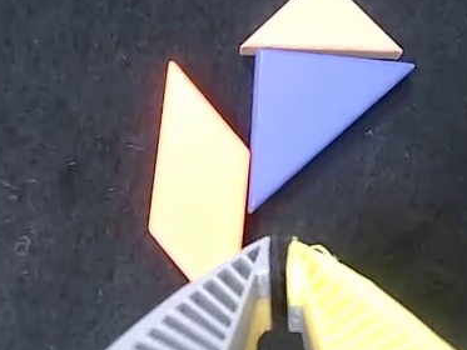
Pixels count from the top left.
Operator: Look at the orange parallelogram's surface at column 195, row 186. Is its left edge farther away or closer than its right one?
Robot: farther away
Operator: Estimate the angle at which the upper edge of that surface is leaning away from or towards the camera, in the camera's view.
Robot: 1° away
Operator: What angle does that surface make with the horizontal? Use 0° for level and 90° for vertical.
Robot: 13°
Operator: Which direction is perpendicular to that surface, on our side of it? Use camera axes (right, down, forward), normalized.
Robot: [-0.19, -0.04, -0.98]
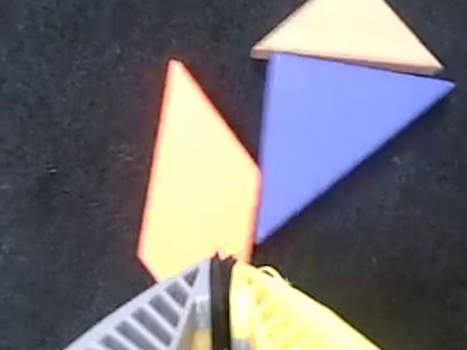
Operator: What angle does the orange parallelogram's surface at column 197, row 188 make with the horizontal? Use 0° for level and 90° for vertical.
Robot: 6°
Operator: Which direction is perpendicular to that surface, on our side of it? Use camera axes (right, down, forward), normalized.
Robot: [0.01, -0.12, -0.99]
